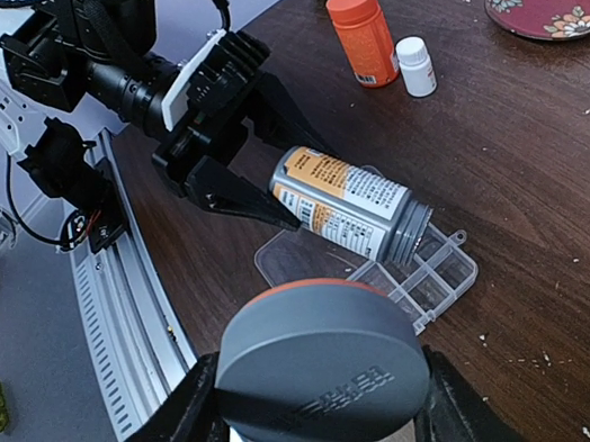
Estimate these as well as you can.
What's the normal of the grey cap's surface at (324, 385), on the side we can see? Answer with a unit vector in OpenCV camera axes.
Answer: x=0.02, y=0.37, z=-0.93
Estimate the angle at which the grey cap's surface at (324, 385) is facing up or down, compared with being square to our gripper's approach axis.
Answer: up by 10 degrees
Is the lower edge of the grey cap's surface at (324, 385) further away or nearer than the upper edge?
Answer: further away
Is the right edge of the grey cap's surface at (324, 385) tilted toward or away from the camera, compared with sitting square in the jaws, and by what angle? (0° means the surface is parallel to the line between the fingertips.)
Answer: away from the camera by 5 degrees
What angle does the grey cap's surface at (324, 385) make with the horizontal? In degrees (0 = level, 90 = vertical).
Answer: 58 degrees
